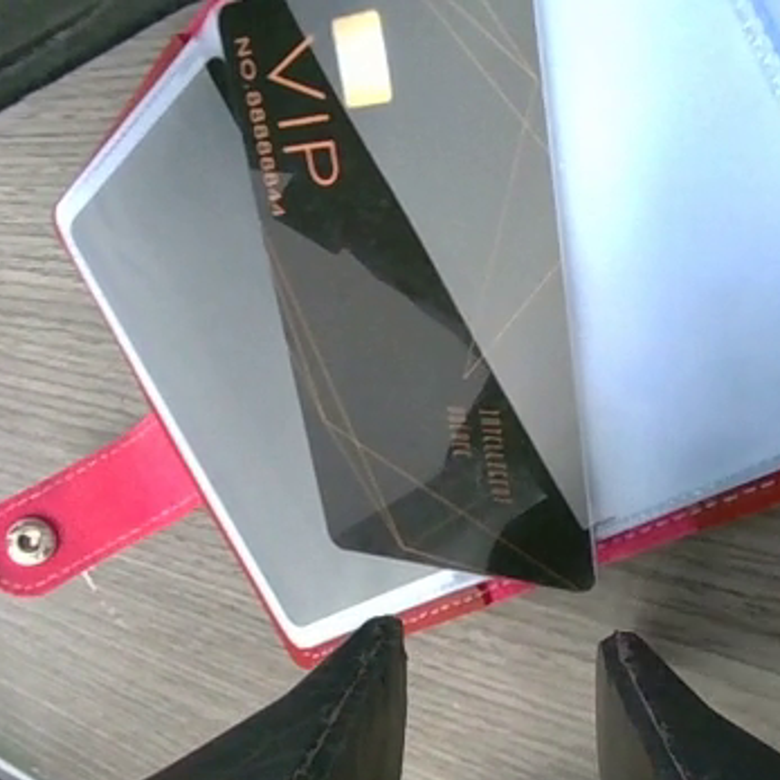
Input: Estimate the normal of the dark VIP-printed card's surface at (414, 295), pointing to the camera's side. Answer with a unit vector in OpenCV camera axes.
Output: (-0.65, 0.26, -0.71)
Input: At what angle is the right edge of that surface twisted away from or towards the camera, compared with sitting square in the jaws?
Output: 34 degrees towards.
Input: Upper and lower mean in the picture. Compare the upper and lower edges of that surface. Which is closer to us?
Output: Upper.
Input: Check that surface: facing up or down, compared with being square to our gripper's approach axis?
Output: Up.
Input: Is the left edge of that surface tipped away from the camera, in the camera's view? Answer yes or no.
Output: Yes.
